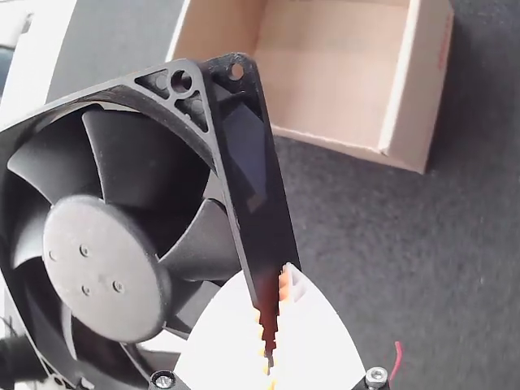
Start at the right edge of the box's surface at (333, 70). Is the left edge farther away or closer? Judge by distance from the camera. farther away
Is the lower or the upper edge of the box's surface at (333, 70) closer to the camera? lower
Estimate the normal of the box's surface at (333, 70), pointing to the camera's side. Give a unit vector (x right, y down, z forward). x=-0.56, y=-0.07, z=-0.83
